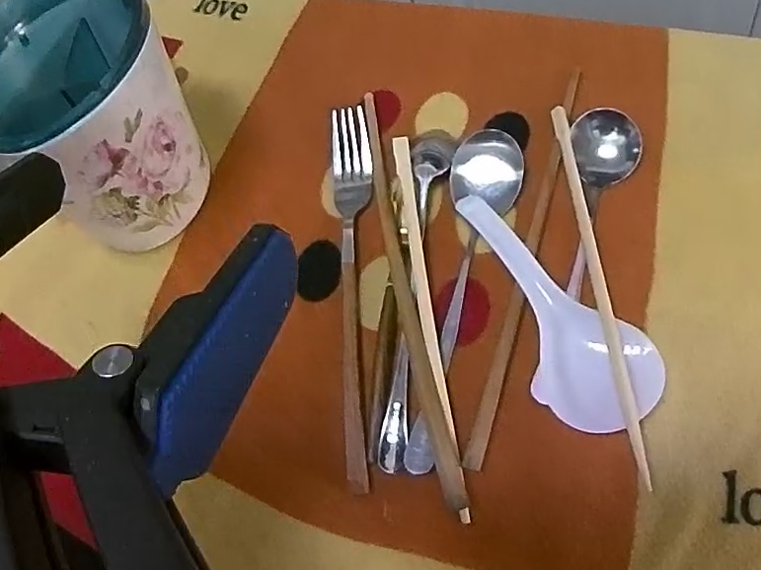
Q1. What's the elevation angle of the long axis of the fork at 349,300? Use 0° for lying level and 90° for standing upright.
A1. 0 degrees

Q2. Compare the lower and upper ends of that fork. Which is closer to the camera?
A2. the lower end

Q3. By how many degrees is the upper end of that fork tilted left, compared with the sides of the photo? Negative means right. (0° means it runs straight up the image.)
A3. 1

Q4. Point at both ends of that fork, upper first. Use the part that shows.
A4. 353,105 and 358,493

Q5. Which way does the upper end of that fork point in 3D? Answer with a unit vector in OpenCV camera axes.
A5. (-0.02, -0.90, 0.43)

